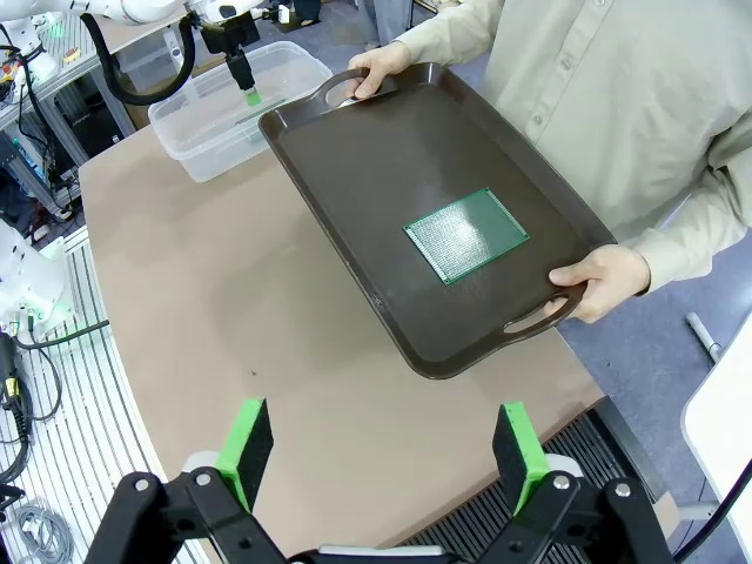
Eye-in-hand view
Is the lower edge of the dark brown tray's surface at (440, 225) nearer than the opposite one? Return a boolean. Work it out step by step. Normal (right, down, forward): x=0.04, y=-0.47, z=-0.88
Result: true
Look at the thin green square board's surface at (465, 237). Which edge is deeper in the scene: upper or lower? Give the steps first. Normal (right, down, forward): x=0.04, y=-0.47, z=-0.88
Result: the upper edge
